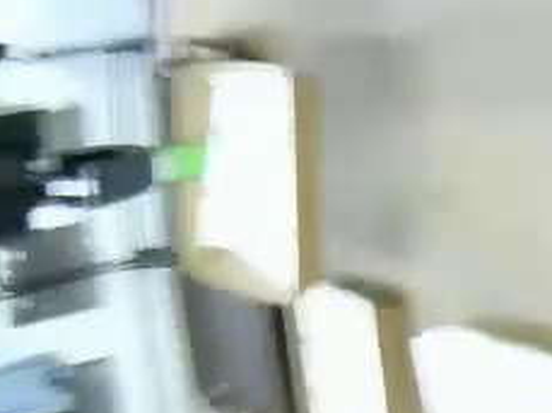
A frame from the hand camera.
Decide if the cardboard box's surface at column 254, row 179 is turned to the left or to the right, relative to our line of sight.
To the left
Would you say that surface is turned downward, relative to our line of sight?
Yes
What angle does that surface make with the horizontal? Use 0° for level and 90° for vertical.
7 degrees
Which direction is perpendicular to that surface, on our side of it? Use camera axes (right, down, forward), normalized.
x=-0.86, y=0.13, z=-0.49
